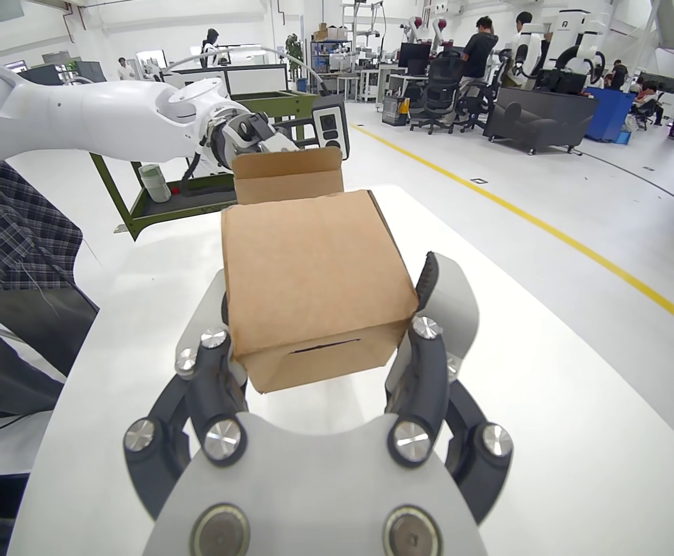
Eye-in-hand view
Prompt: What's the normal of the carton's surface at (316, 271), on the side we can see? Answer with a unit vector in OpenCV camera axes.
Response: (0.06, -0.49, -0.87)

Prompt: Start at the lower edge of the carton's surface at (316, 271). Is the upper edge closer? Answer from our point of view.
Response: no

